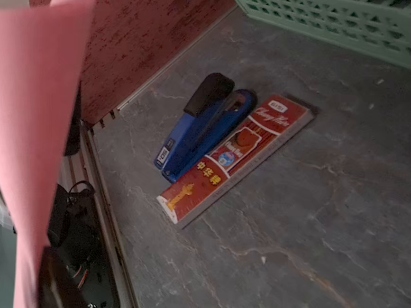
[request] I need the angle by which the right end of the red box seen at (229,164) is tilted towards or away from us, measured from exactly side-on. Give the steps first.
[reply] Ends: right (299,103); left (168,216)
Axis, left to right (right, down, forward): (0.71, -0.70, 0.01)
Result: 2° away
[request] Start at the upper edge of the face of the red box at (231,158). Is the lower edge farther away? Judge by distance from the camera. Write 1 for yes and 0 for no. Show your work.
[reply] Normal (right, down, forward): (-0.47, -0.48, -0.74)
Result: 0
